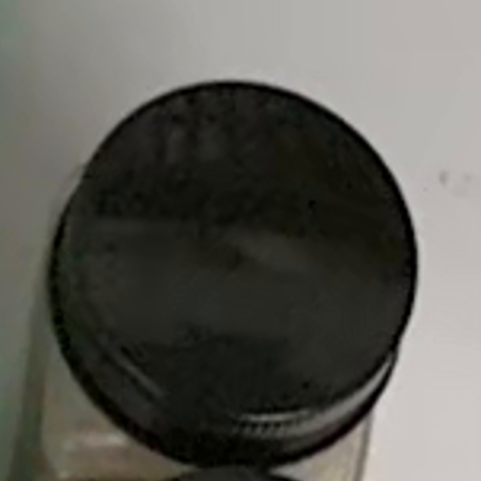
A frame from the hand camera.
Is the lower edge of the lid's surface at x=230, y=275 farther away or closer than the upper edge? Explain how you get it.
Normal (right, down, forward): x=0.11, y=-0.40, z=-0.91
Result: Closer.
